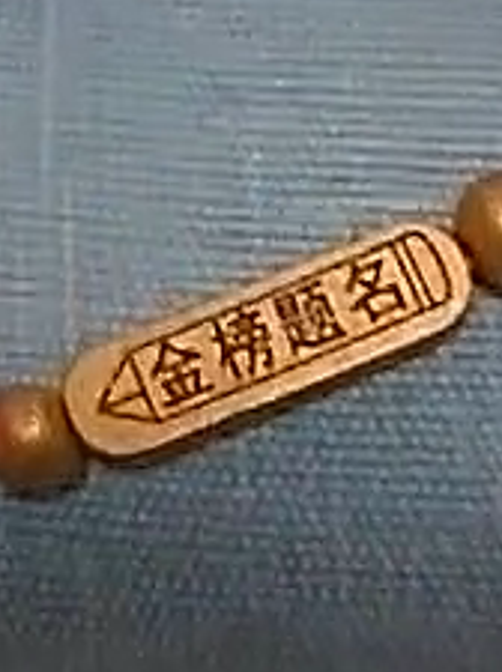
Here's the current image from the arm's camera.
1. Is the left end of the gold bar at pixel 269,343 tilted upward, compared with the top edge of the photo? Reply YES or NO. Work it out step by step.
Ends: left 72,422; right 464,259
Result: NO
